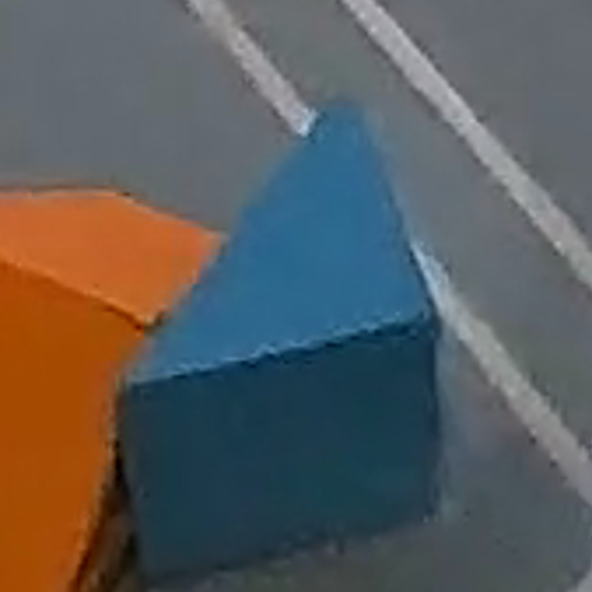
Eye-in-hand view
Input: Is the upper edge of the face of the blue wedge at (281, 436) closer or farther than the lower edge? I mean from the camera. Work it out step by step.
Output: Normal (right, down, forward): [0.27, 0.73, -0.62]
Result: closer
